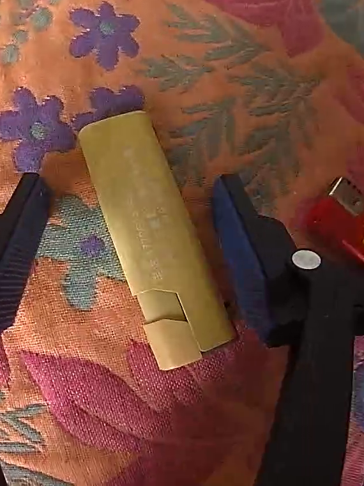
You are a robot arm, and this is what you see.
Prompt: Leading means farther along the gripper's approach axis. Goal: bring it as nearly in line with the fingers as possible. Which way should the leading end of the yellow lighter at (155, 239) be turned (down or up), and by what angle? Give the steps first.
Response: Ends: upper (110, 117); lower (202, 359)
Axis, lower to upper (right, down, forward): x=-0.37, y=-0.92, z=0.13
Fingers: x=-0.13, y=-0.62, z=0.77
Result: turn it 40° down

